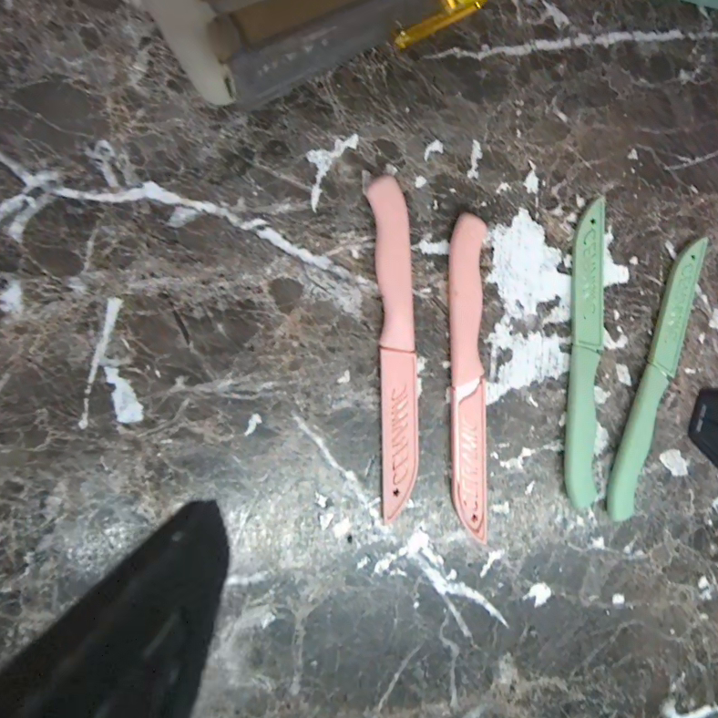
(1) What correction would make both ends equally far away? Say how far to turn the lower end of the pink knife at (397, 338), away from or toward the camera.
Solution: Turn it 15 degrees toward the camera
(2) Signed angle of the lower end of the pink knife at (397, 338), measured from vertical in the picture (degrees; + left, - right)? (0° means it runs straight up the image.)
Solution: -2
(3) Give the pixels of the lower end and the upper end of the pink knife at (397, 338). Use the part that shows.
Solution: (404, 520) and (390, 175)
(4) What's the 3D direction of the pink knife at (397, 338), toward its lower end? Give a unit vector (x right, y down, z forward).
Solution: x=0.07, y=0.96, z=0.26
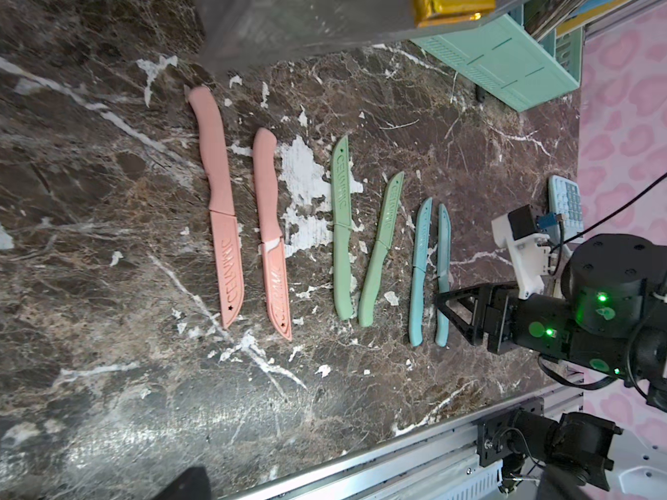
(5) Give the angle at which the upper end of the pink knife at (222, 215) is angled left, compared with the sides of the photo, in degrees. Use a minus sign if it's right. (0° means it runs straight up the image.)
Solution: 8
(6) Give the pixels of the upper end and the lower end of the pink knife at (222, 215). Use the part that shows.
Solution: (205, 86) and (237, 326)
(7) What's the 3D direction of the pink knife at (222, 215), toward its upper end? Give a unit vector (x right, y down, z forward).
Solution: x=-0.08, y=-1.00, z=-0.03
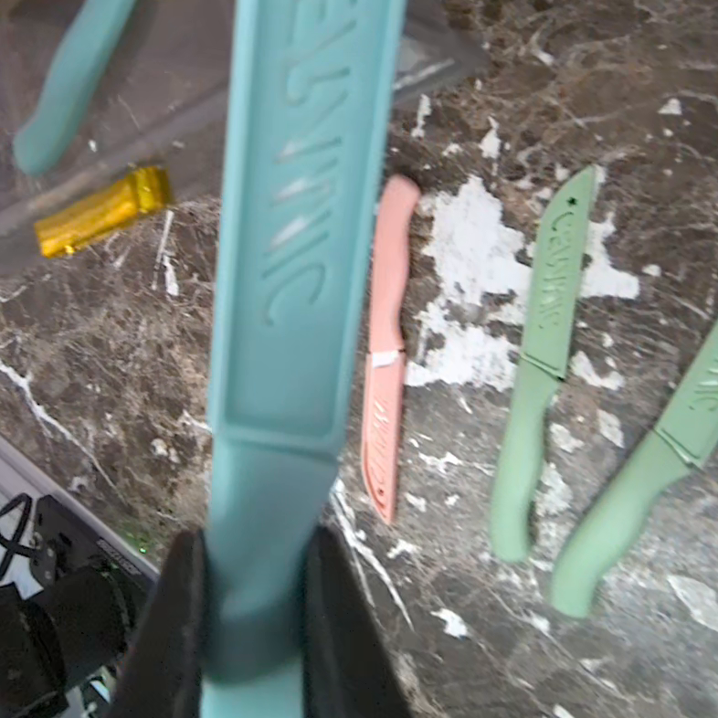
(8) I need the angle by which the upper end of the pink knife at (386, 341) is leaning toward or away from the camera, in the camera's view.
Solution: 16 degrees toward the camera
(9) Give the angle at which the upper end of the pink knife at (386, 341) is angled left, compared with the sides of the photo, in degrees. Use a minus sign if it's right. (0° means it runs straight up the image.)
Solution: -3
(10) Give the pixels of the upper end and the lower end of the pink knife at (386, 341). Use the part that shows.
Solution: (396, 175) and (375, 520)
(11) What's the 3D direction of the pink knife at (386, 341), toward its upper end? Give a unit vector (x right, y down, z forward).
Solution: x=0.08, y=-0.95, z=-0.29
